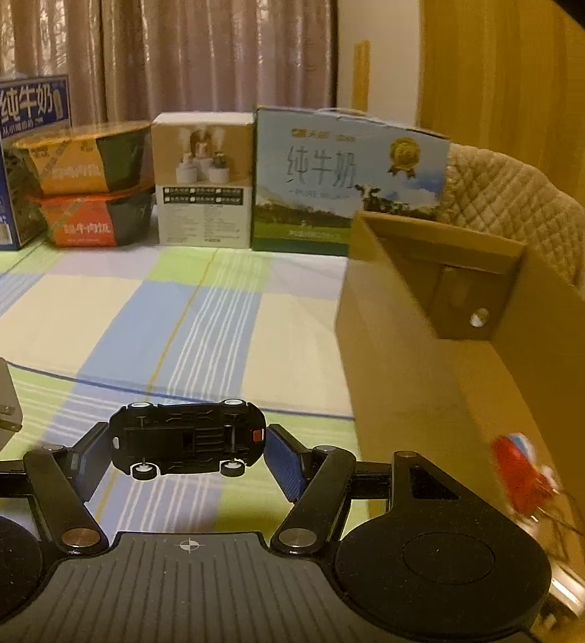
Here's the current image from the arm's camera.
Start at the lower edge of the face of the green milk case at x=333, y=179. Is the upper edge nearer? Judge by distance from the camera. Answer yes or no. Yes
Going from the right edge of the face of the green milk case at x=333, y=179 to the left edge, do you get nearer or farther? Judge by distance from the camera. Nearer
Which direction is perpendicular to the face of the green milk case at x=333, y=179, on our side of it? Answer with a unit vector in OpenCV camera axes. x=0.10, y=0.57, z=-0.81
